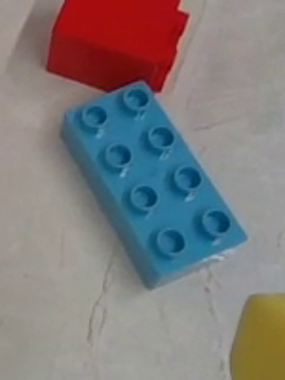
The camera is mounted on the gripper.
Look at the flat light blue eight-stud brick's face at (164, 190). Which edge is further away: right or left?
right

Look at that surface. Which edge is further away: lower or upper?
upper

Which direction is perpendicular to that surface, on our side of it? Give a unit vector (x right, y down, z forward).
x=0.16, y=-0.34, z=-0.93

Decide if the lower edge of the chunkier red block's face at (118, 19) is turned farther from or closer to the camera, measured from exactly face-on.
closer

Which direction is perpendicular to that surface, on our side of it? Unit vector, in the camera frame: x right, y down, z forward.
x=0.20, y=-0.33, z=-0.92

